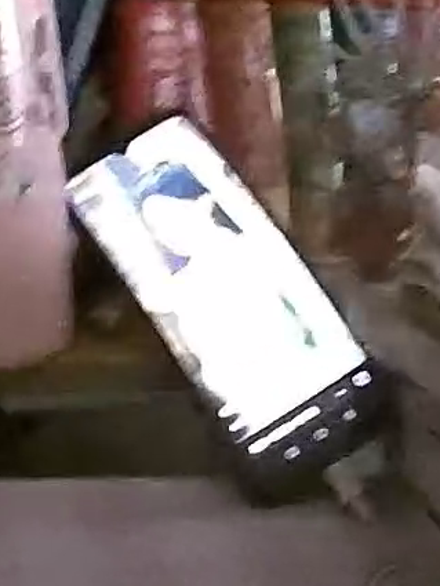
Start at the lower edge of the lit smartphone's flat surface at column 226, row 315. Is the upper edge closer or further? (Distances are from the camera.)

further

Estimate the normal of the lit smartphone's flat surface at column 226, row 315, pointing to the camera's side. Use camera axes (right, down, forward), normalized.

x=0.03, y=-0.43, z=-0.90

